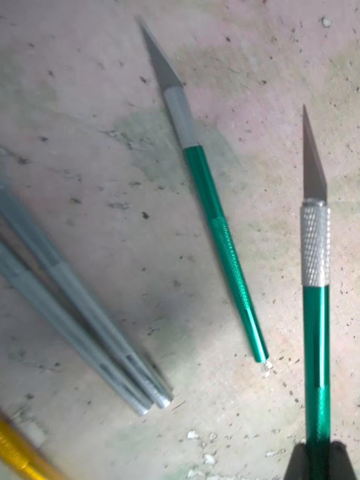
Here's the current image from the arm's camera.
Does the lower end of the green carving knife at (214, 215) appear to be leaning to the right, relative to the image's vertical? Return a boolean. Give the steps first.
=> Ends: lower (263, 361); upper (147, 17)
Result: True
